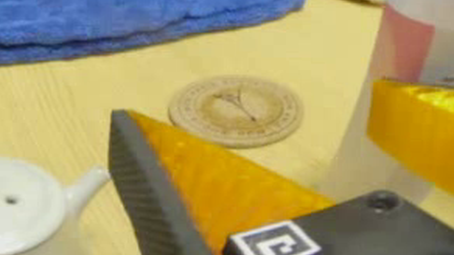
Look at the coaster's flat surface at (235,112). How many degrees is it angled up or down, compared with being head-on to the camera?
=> 55 deg up.
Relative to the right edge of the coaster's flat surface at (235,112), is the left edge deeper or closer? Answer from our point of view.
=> Closer.
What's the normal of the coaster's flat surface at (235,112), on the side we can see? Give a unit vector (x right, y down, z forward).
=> [0.14, -0.79, -0.60]
